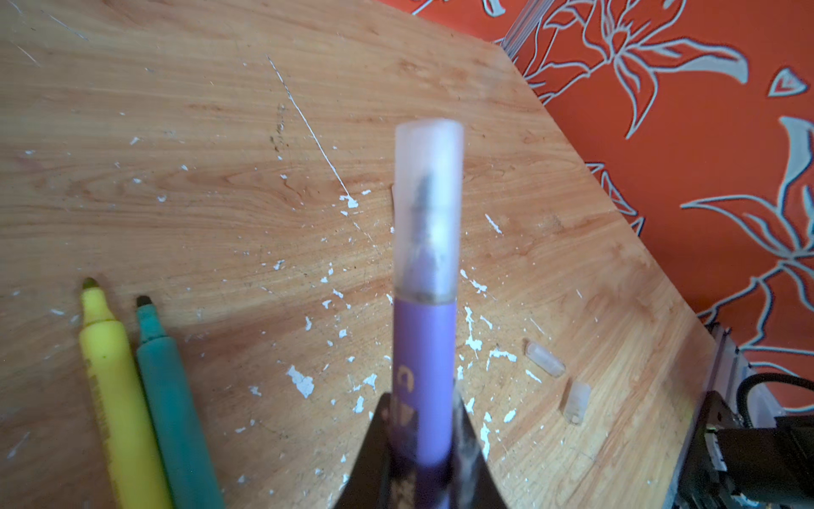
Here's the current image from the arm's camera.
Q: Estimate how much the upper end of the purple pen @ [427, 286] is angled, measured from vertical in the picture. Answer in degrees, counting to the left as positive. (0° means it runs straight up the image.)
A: 0
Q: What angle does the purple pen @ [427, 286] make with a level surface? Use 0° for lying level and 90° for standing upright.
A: 33 deg.
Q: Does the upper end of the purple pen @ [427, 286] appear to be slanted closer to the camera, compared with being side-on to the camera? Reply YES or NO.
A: YES
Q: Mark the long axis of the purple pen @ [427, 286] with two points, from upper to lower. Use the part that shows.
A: [428, 119] and [425, 479]
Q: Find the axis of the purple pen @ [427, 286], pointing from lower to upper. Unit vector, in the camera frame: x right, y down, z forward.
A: (0.00, -0.99, -0.12)
